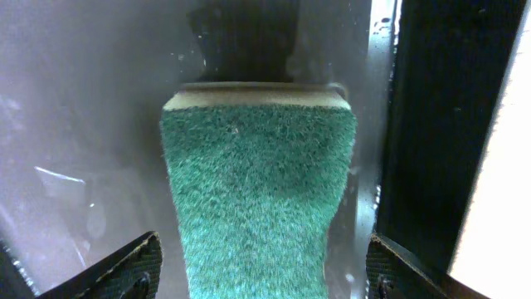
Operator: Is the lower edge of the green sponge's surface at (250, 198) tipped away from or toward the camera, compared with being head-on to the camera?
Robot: Away from the camera
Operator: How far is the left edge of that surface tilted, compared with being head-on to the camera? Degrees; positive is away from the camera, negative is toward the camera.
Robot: -1
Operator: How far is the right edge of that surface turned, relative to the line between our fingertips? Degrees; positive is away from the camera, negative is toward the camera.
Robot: 3
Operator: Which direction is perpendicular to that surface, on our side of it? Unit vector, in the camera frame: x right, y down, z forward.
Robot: x=0.06, y=0.41, z=-0.91
